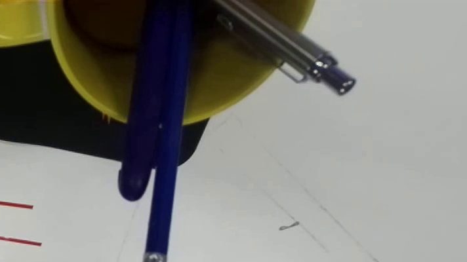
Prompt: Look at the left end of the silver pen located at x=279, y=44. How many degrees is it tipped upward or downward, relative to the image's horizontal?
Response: 28° up

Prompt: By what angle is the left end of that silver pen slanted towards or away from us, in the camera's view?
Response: 26° away

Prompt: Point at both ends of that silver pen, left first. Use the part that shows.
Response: x=208, y=6 and x=355, y=83

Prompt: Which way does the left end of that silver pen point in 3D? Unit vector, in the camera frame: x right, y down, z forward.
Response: [-0.73, -0.55, 0.41]

